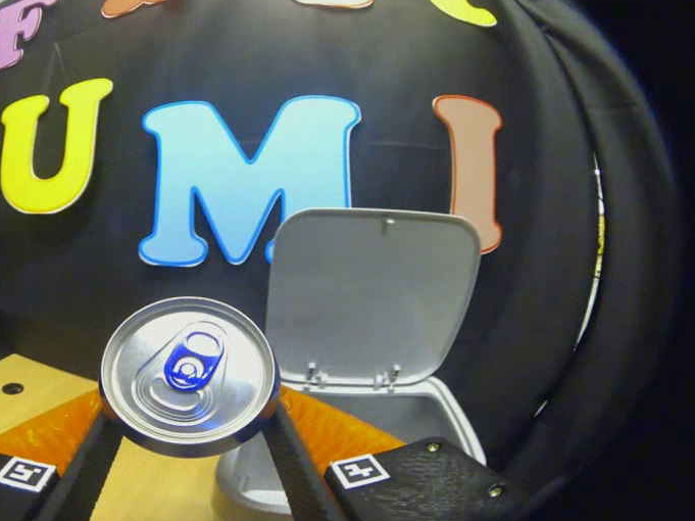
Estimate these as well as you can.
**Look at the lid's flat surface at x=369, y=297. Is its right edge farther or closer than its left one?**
Farther

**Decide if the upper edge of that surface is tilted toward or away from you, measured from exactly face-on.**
Toward me

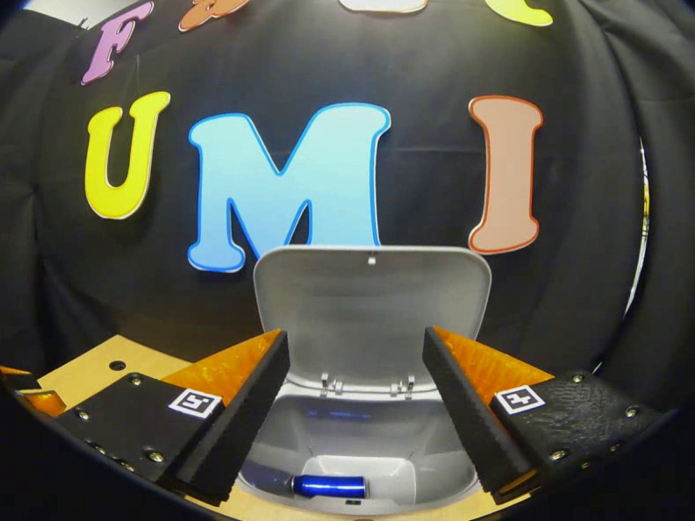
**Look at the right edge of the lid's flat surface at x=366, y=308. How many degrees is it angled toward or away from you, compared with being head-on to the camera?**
Toward me by 3°

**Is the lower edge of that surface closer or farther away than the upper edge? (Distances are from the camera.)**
Farther away

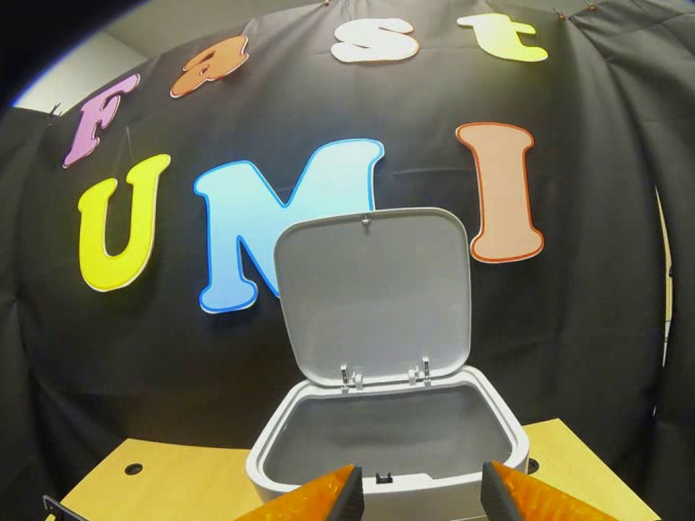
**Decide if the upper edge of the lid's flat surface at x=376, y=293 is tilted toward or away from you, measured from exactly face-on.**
Toward me

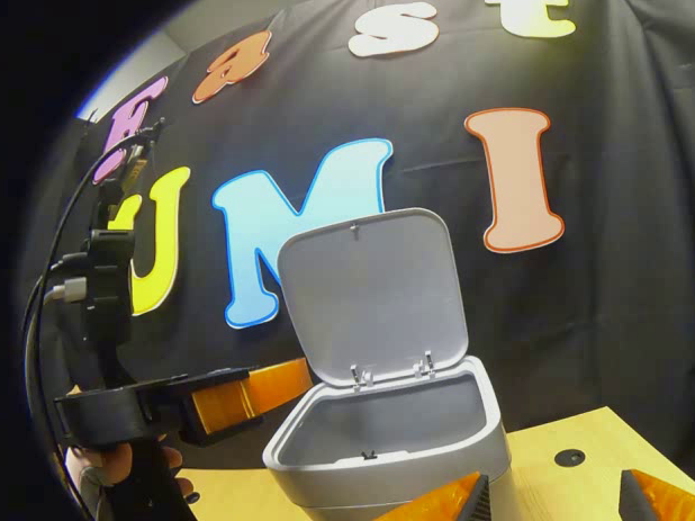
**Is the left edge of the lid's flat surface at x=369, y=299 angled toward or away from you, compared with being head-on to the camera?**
Away from me

